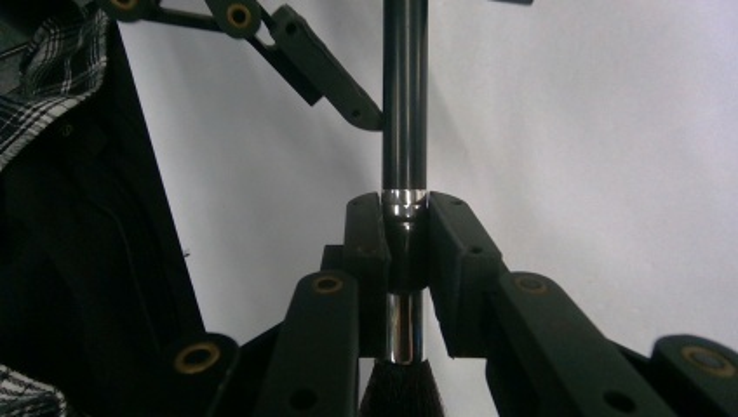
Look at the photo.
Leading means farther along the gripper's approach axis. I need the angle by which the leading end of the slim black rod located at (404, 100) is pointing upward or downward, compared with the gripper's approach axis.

Up by 75°

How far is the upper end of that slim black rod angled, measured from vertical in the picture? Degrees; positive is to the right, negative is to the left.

0

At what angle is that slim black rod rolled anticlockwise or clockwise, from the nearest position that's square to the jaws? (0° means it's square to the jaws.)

Anticlockwise by 1°

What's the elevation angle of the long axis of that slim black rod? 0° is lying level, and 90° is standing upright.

6°

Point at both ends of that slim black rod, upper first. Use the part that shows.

(404, 0) and (405, 188)

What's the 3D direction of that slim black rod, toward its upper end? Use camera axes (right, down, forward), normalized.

x=-0.01, y=-1.00, z=-0.05

